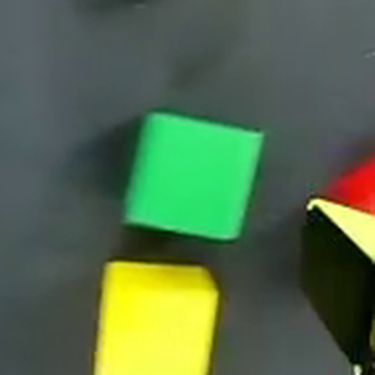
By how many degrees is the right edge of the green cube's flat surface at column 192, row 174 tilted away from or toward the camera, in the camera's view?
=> 8° away.
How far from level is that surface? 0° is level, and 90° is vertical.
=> 1°.
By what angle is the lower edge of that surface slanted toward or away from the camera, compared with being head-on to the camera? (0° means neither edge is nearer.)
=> 7° away.
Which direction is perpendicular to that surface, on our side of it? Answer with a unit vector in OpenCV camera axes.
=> [0.12, 0.14, -0.98]
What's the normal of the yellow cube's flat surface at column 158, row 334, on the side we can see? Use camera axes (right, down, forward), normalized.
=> [0.12, 0.12, -0.99]
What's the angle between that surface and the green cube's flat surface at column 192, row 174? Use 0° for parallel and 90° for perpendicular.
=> 1°.
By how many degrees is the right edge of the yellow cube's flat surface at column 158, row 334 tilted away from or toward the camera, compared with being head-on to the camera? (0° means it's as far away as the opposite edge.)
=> 4° away.
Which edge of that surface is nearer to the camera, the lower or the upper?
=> Upper.
